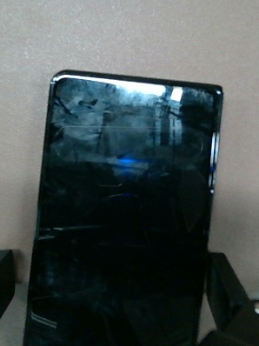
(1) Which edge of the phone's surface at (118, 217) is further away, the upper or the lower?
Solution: lower
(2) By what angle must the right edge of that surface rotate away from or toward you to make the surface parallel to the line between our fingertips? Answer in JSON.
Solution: {"turn": "none", "degrees": 0}
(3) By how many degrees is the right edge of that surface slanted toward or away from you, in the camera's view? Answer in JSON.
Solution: {"direction": "toward", "degrees": 3}
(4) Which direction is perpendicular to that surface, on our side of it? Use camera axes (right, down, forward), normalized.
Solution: [-0.02, 0.08, -1.00]
